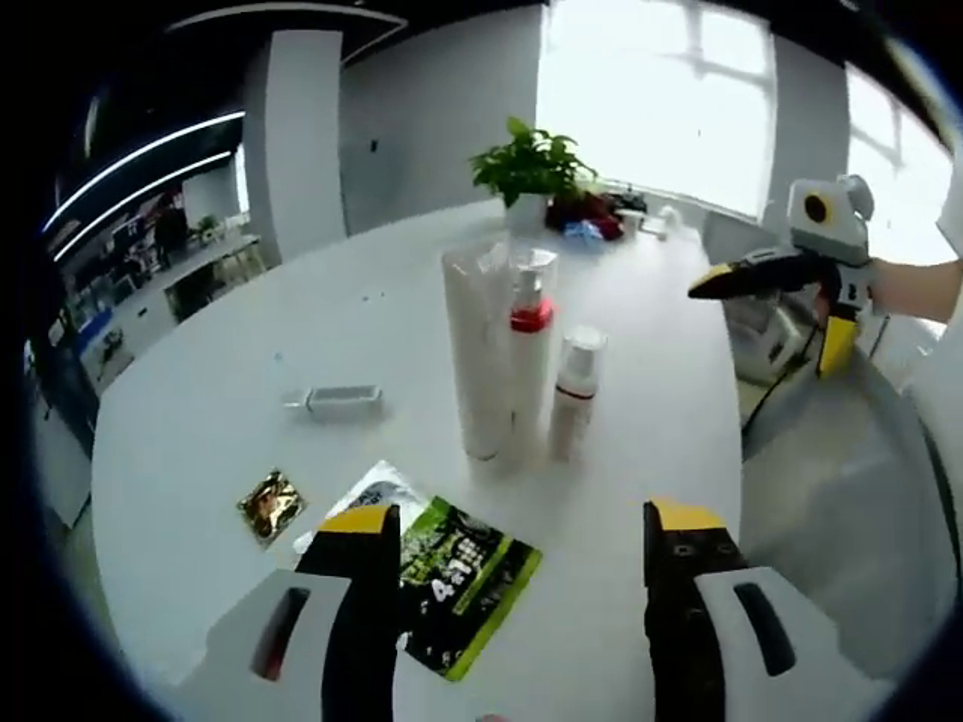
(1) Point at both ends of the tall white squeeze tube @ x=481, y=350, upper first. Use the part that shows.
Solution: x=478, y=241 and x=486, y=459
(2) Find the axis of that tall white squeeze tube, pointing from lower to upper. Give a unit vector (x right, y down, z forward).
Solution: [-0.03, -0.82, -0.57]
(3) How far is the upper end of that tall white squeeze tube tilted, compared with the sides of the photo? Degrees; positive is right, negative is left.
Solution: -2
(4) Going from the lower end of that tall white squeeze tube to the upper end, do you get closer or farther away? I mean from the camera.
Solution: Closer
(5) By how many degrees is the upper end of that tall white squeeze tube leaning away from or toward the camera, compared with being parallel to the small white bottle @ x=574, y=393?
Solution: 4° toward
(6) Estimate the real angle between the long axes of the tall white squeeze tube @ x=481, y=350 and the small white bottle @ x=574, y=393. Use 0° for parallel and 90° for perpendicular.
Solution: 5°
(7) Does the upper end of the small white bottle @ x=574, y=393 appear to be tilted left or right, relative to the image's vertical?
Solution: Right
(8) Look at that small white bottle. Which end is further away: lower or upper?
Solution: Lower
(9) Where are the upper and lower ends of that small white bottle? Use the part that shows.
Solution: x=588, y=327 and x=559, y=459
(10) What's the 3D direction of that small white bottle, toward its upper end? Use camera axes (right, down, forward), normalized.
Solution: [0.02, -0.86, -0.50]
